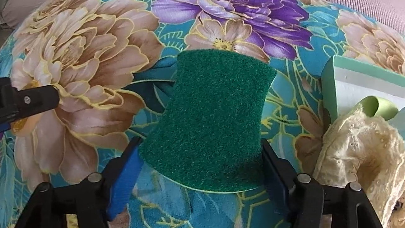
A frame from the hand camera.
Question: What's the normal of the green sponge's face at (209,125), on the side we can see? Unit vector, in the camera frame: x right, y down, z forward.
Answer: [-0.04, -0.40, -0.92]

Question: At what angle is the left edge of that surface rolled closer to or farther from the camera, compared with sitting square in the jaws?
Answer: 4° farther.

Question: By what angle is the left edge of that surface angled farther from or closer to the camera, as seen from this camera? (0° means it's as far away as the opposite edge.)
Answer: 0°.

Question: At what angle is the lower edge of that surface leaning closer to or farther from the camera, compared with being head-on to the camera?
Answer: 20° closer.

